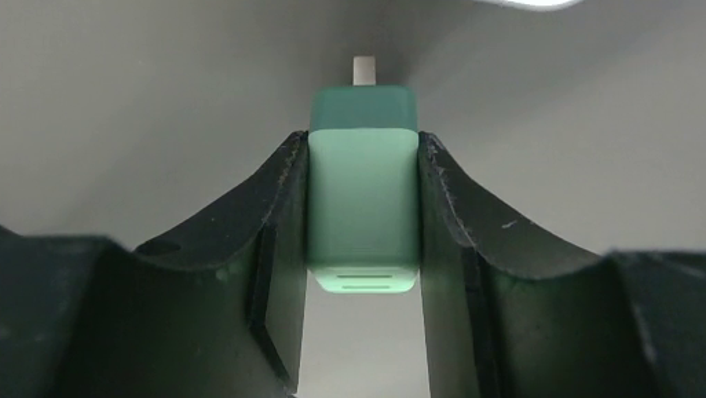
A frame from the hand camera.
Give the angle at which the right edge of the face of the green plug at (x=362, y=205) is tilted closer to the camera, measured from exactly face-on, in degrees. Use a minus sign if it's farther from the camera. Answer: 3
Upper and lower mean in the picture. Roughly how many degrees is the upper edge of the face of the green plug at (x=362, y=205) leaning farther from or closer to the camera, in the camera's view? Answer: 4 degrees farther from the camera
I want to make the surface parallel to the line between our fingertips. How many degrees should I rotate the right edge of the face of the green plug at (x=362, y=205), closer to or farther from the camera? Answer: turn it 2 degrees farther from the camera
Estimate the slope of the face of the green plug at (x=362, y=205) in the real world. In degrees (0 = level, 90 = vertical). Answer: 50 degrees
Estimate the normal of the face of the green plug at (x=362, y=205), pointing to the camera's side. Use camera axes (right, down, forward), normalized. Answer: [-0.08, -0.08, -0.99]
